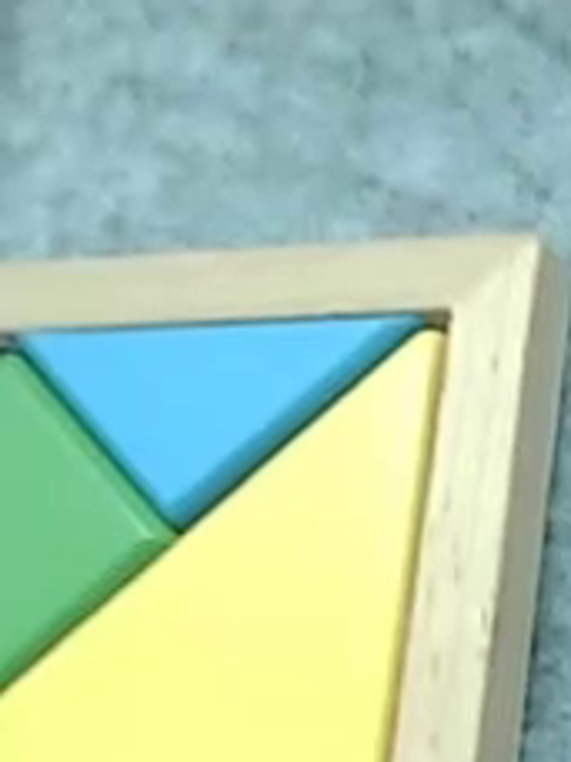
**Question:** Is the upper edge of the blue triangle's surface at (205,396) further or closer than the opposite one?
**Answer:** further

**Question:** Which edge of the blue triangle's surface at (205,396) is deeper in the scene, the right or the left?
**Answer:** the left edge

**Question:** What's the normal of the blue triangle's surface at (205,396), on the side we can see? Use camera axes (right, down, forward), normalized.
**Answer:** x=-0.50, y=-0.51, z=-0.70

